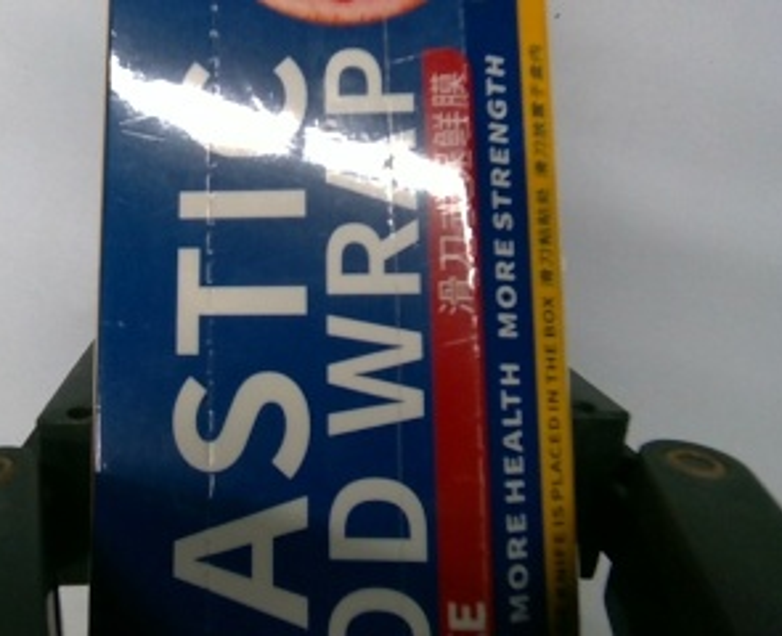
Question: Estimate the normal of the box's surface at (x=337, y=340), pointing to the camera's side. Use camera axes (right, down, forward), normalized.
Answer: (0.14, -0.09, -0.99)

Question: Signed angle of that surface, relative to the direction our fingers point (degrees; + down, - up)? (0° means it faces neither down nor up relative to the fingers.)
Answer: -23

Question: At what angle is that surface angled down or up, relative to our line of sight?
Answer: 3° up.

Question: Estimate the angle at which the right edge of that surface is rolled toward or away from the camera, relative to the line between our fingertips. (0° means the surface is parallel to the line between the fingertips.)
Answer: 6° toward.

